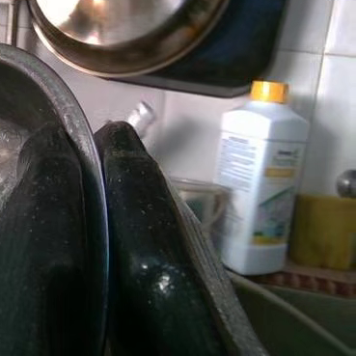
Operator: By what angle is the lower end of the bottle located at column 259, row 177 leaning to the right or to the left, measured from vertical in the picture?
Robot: 4 degrees left
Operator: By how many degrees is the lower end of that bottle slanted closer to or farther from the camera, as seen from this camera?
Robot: 7 degrees farther
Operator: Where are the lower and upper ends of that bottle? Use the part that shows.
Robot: column 251, row 276 and column 265, row 81
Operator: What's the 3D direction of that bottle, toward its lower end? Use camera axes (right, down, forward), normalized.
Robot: (-0.09, 0.99, 0.14)
